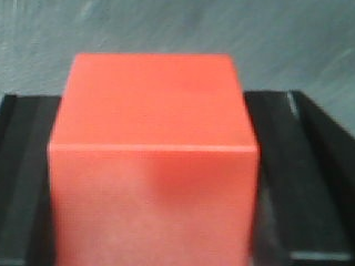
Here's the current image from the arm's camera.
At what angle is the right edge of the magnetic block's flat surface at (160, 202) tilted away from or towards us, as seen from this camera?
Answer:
away by 3 degrees
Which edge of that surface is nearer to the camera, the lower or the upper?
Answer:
upper
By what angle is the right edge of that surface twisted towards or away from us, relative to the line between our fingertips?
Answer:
0 degrees
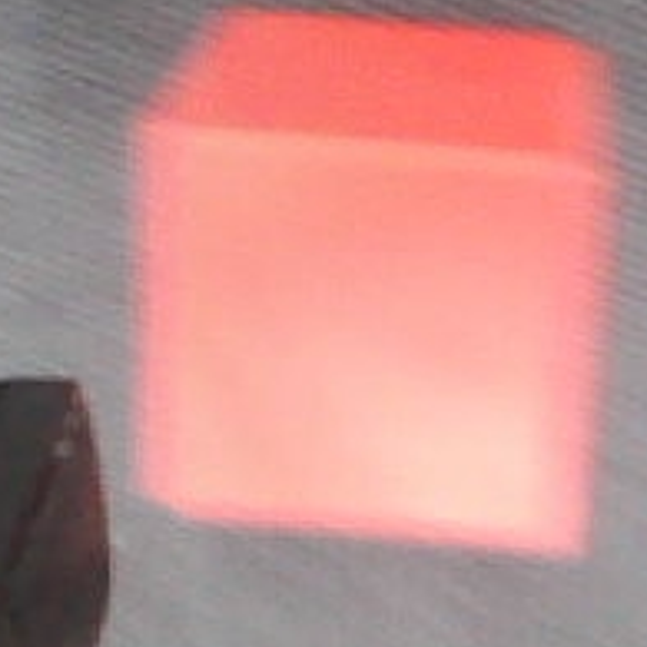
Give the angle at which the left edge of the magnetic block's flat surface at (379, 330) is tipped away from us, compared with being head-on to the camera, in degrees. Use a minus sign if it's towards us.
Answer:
9
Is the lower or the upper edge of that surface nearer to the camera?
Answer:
upper
